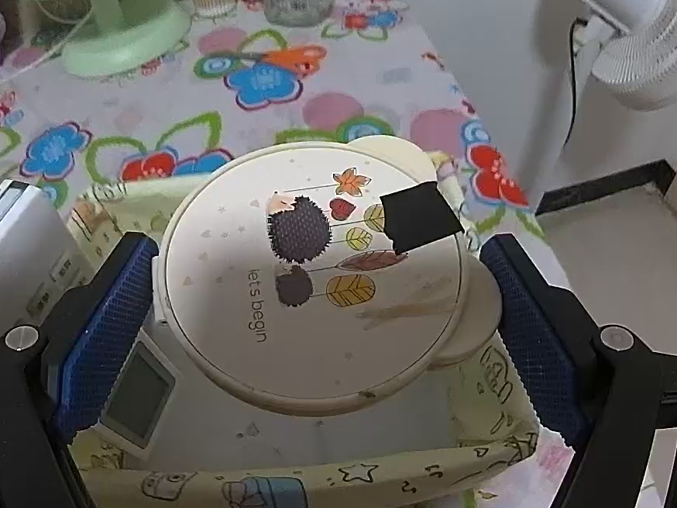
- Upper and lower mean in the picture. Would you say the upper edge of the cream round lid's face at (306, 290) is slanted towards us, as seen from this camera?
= no
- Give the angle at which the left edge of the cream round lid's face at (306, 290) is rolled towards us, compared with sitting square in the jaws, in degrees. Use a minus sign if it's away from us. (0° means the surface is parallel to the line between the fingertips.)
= -1
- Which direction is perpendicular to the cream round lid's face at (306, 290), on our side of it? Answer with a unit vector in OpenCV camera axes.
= (0.01, -0.52, -0.86)
